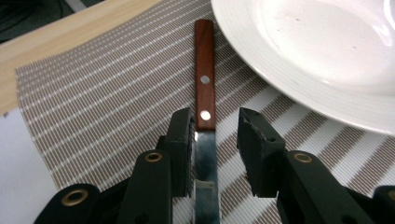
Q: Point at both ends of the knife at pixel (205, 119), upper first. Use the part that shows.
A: (203, 19) and (207, 223)
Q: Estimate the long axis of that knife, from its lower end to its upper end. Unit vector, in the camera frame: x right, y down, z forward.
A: (0.00, -0.93, 0.37)
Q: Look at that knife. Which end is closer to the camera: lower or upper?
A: Lower.
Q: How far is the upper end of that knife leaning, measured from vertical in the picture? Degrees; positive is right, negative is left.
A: -1
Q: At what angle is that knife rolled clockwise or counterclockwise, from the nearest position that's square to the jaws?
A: 0 degrees.
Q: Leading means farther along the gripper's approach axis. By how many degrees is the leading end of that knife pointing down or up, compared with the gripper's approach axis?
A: Up by 51 degrees.
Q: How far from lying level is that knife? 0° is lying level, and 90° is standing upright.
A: 3 degrees.
